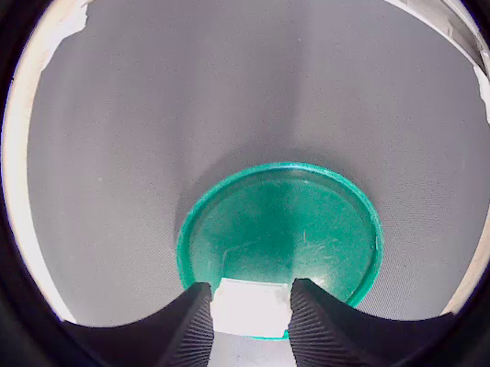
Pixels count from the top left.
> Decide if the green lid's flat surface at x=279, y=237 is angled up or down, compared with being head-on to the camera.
down
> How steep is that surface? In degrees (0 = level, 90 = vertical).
1°
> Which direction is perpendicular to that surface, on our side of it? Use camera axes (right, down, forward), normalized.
[-0.08, 0.13, -0.99]
